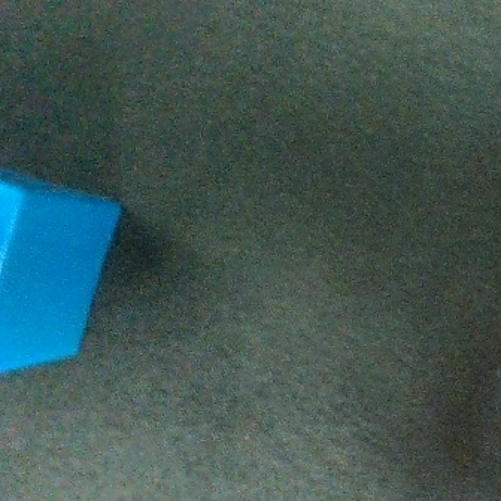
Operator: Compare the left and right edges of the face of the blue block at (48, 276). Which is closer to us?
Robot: Left
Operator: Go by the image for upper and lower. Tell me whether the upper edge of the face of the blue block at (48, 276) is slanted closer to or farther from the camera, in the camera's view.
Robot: Closer
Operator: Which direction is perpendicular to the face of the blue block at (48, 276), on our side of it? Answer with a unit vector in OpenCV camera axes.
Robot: x=0.93, y=0.27, z=-0.27
